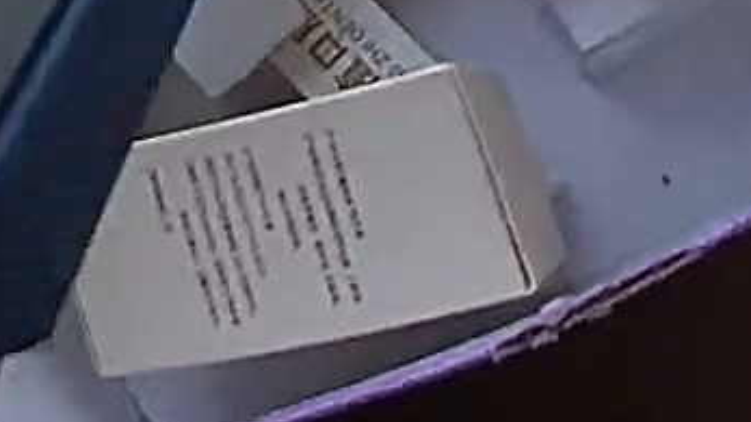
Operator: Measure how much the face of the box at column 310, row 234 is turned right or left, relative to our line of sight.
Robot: 18° left
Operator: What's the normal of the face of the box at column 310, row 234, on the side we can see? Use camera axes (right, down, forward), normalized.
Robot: [-0.26, 0.09, -0.96]
